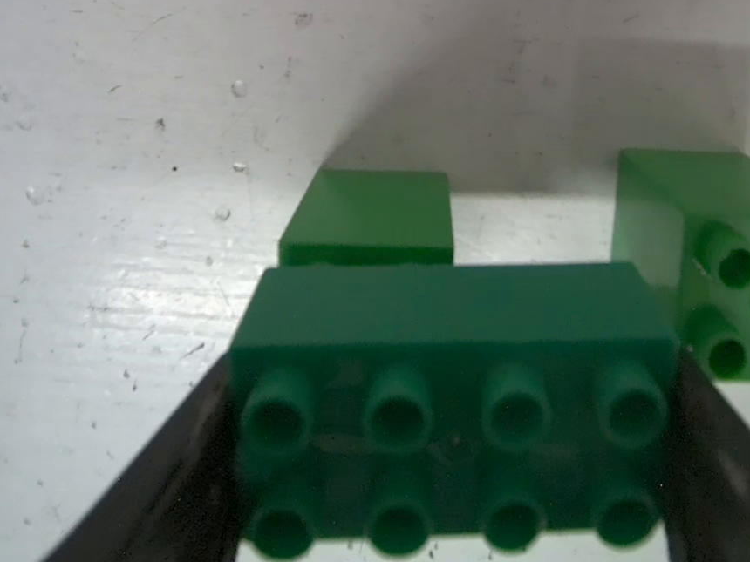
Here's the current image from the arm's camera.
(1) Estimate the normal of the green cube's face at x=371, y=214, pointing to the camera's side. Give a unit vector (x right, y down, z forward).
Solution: x=0.01, y=-0.87, z=-0.50
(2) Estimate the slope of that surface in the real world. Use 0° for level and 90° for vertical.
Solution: 88 degrees
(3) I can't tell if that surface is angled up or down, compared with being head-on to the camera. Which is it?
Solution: up
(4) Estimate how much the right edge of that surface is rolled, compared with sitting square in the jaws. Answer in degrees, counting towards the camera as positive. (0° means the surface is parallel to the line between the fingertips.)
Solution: -3
